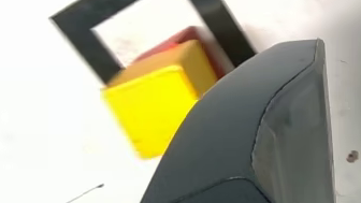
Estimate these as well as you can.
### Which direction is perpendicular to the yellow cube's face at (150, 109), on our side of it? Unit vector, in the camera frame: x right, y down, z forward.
x=-0.31, y=0.36, z=-0.88

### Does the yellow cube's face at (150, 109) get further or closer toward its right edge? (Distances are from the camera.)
Closer.

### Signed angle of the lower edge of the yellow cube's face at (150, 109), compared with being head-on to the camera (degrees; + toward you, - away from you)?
-24

